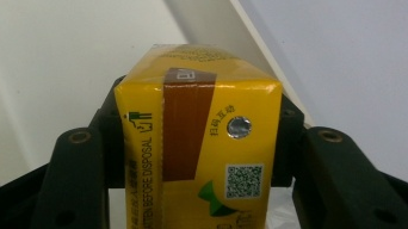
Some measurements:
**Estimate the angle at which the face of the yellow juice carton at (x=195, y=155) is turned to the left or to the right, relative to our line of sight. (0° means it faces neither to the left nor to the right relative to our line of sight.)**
right by 4 degrees

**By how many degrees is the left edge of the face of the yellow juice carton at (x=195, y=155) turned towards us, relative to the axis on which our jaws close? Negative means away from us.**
-1

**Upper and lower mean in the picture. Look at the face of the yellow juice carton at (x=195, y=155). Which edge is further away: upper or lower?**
lower

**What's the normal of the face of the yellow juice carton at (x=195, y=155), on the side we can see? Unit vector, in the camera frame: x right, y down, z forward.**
[0.10, 0.32, -0.94]

